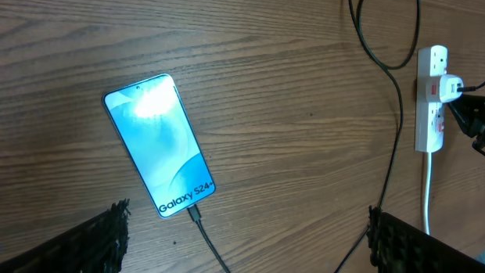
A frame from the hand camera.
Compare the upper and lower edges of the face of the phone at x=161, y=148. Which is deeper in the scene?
The lower edge
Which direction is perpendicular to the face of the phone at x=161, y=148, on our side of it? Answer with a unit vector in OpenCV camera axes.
[0.38, 0.14, -0.91]
